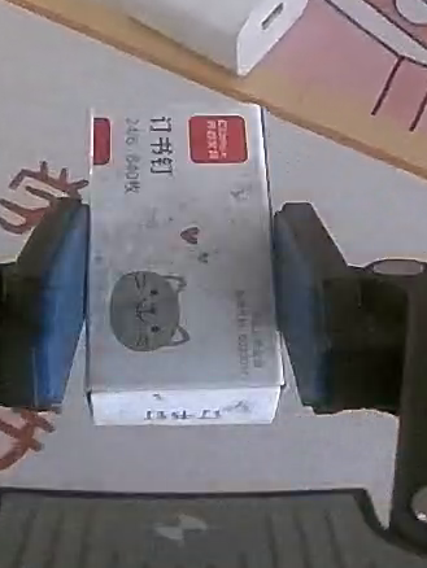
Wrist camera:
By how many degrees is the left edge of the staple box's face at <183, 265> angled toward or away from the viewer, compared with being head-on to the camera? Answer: toward by 1 degree
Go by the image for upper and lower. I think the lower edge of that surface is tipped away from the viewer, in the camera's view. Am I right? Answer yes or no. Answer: no
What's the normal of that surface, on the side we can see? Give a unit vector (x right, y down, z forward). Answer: (0.04, -0.44, -0.90)
